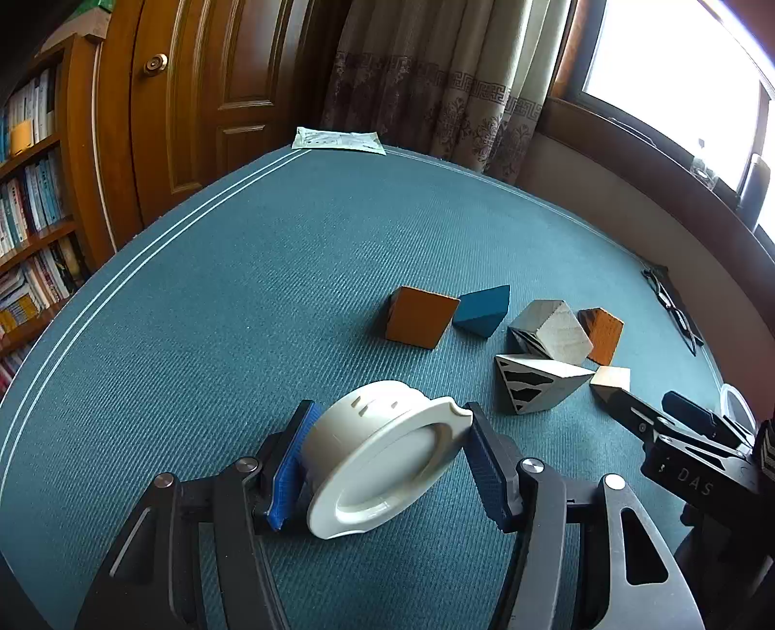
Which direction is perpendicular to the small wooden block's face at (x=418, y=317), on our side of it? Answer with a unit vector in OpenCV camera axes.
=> (-0.15, 0.69, -0.71)
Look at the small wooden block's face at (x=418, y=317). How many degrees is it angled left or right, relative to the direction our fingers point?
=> left by 11°
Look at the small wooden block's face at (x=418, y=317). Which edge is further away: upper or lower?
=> lower
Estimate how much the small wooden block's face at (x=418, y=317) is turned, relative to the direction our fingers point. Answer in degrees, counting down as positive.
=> 31
